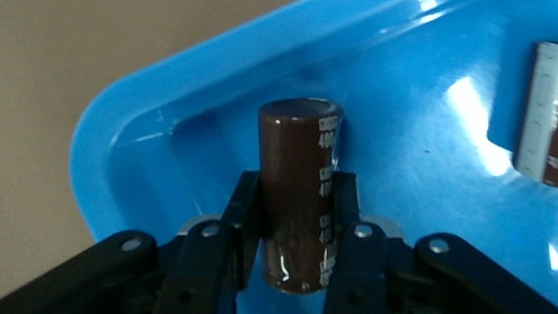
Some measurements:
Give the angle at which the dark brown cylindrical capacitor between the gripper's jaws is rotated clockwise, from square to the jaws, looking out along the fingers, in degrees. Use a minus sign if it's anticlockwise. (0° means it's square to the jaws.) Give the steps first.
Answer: Ends: lower (297, 293); upper (301, 98)
Axis, upper to lower (right, down, forward): (0.00, 0.93, 0.37)
Fingers: (0.10, -0.32, 0.94)
Result: 3
